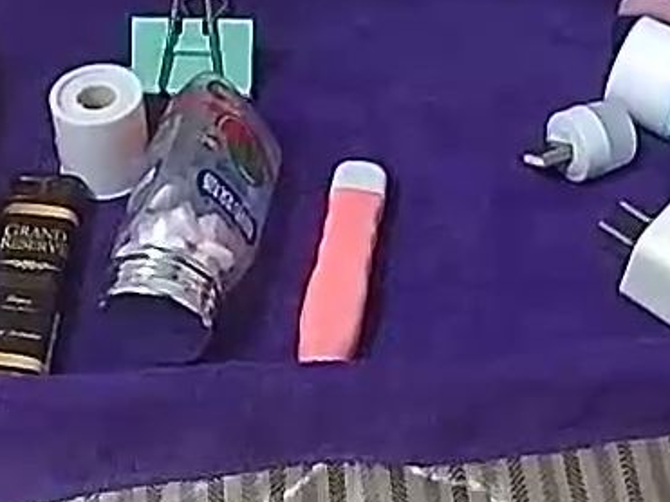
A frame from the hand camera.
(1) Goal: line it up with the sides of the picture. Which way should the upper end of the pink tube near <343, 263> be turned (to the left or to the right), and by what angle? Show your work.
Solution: Ends: upper <363, 159>; lower <323, 368>
Result: Turn it 11° left
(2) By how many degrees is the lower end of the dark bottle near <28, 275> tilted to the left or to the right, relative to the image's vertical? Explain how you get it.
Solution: Ends: lower <8, 380>; upper <49, 171>
Result: 11° left
